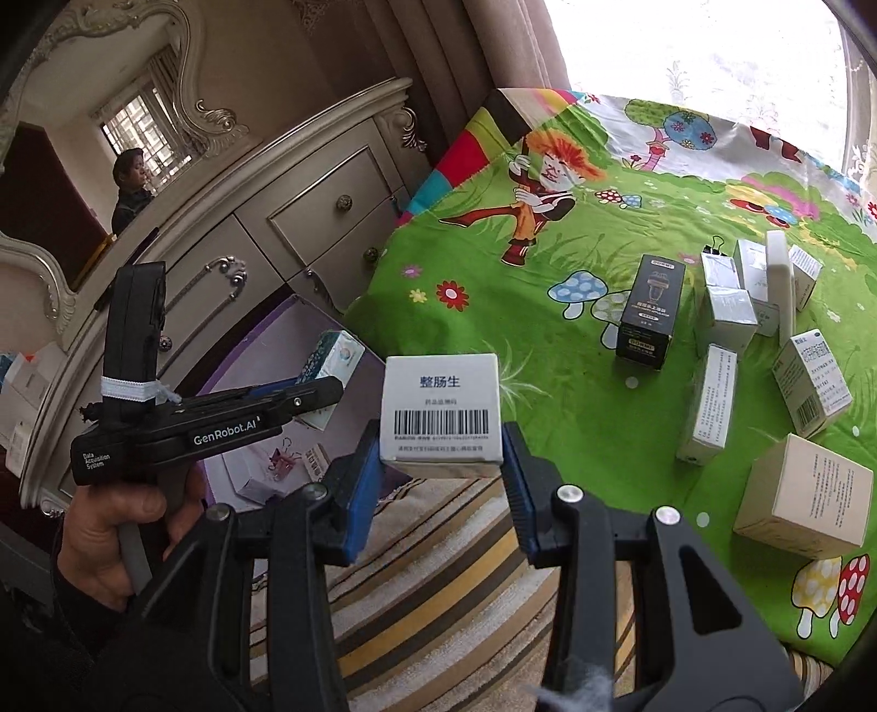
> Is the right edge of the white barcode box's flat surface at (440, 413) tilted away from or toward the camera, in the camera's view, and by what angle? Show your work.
Normal (right, down, forward): x=-0.13, y=-0.44, z=-0.89
Result: 7° toward
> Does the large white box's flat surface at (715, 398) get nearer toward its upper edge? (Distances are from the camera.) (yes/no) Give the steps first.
Normal (right, down, forward): x=-0.31, y=-0.58, z=-0.76
Result: no
